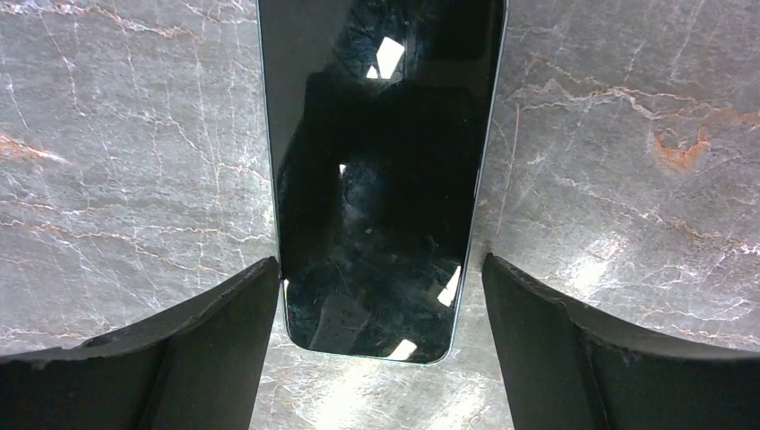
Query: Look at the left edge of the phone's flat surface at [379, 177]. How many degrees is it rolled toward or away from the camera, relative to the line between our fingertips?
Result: Away from the camera by 3 deg
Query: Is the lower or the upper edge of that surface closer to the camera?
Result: The upper edge
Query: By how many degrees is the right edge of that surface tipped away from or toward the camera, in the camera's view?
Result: Toward the camera by 4 deg
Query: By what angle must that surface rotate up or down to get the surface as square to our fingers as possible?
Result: Turn it down by 25 deg
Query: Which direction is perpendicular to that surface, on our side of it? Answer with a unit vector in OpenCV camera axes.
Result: x=-0.07, y=0.42, z=-0.90
